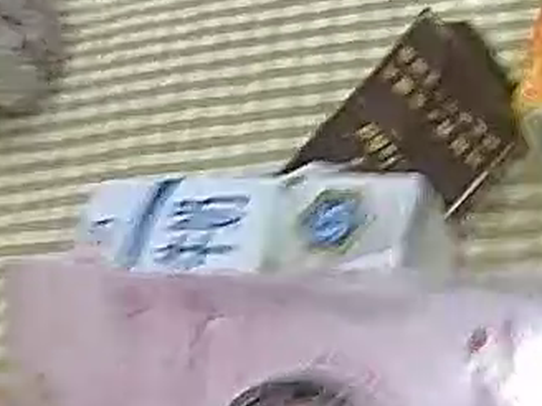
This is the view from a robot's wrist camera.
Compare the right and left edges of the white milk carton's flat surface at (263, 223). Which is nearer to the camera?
Right.

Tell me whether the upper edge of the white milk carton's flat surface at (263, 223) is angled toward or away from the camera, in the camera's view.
Away.

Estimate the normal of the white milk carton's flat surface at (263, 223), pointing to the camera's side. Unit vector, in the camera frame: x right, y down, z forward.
[-0.38, -0.48, -0.79]

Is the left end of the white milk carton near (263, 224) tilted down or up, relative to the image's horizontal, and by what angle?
1° down.

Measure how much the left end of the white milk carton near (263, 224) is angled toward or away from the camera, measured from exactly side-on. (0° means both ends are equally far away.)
26° away.

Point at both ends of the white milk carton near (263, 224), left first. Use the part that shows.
(78, 229) and (448, 219)

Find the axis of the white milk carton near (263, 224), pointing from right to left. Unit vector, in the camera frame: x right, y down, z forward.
[-0.91, 0.03, 0.41]

